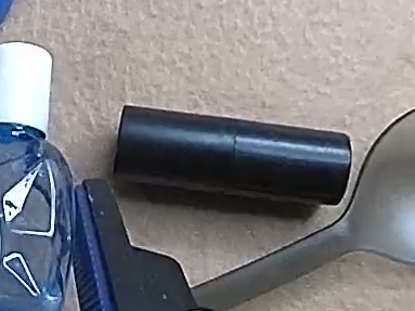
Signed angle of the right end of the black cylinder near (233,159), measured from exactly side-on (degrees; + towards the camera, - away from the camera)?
-8
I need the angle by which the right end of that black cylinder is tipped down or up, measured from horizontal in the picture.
9° down.
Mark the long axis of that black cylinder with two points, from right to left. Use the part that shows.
(350,176) and (115,139)
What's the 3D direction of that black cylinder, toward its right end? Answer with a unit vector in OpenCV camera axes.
(0.98, 0.17, 0.09)
